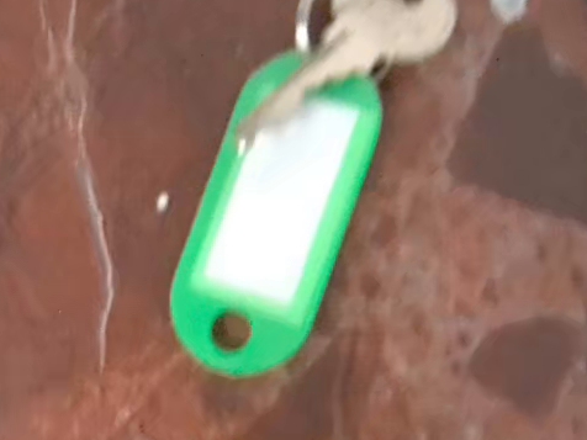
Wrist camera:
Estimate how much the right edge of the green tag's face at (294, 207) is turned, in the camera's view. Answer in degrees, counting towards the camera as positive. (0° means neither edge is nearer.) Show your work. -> Normal (right, down, forward): x=0.08, y=-0.22, z=-0.97
Result: -5
